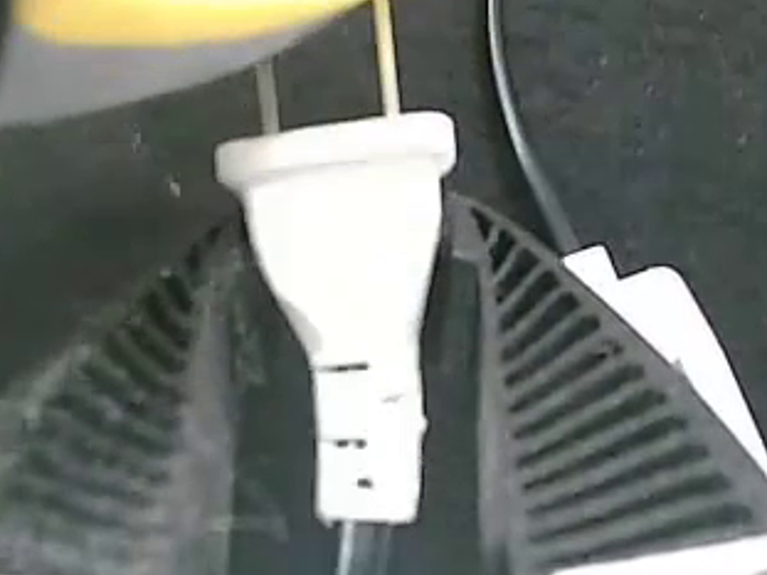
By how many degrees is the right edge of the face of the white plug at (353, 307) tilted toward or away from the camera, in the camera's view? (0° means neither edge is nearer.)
5° toward
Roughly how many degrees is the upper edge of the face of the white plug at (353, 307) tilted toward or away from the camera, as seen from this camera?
5° away
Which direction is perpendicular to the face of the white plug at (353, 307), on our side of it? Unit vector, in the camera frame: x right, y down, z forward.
(-0.07, -0.10, -0.99)
